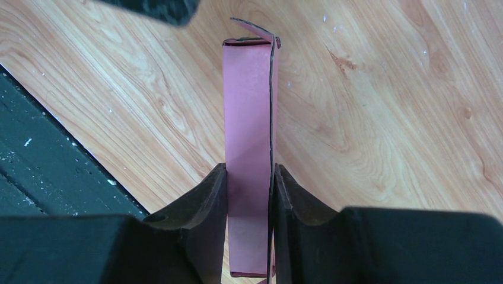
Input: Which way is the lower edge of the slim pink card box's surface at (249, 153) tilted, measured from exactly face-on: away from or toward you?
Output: Away from me.
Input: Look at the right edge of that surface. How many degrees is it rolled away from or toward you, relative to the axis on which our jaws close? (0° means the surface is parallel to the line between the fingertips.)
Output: Toward me by 6°.
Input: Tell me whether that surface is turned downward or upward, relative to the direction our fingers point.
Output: Upward.
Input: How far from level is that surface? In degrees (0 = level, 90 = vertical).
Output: 8°.
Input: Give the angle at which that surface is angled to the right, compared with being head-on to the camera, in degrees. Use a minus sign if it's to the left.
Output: -7
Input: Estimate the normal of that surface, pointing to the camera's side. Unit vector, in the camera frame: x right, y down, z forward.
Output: x=-0.10, y=0.28, z=-0.96
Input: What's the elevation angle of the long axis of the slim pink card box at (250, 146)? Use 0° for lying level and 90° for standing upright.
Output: 3°.
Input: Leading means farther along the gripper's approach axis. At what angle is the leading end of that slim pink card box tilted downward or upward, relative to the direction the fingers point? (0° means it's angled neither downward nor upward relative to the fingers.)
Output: Upward by 56°.
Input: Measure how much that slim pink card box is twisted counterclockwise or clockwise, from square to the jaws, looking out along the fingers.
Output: Clockwise by 3°.
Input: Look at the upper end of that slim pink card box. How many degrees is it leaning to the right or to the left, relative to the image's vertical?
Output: To the right by 2°.
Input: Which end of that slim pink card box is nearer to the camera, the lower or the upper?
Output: The upper end.
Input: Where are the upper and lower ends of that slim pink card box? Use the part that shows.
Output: (253, 19) and (246, 276)
